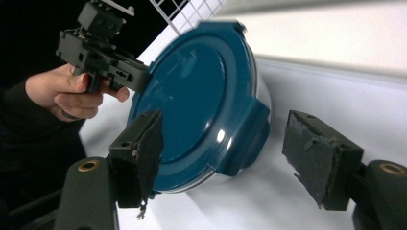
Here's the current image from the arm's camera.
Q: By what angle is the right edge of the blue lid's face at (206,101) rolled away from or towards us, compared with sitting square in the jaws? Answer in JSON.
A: {"direction": "towards", "degrees": 41}
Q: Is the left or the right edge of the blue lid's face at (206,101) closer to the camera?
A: The right edge
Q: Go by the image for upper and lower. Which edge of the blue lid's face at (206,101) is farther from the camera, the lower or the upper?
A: The upper edge
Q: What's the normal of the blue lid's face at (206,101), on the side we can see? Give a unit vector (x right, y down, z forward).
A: x=-0.65, y=-0.37, z=-0.67
